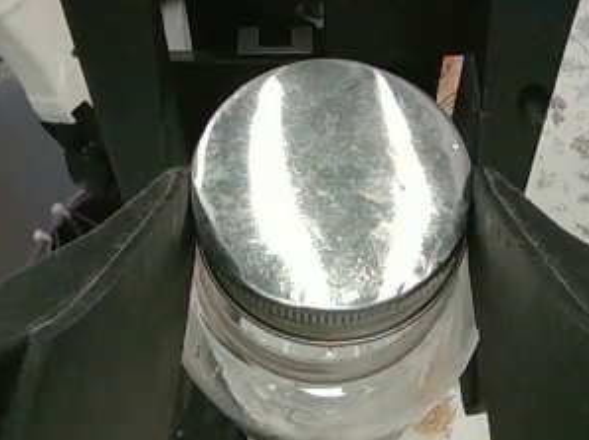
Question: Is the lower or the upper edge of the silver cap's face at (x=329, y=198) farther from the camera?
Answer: Upper

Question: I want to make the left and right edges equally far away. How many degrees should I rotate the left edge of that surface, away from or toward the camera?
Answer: 0 deg

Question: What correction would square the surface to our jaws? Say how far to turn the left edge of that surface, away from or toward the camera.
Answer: Turn it away from the camera by 1 deg

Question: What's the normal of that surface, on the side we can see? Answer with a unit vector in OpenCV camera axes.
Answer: [-0.03, -0.48, -0.88]

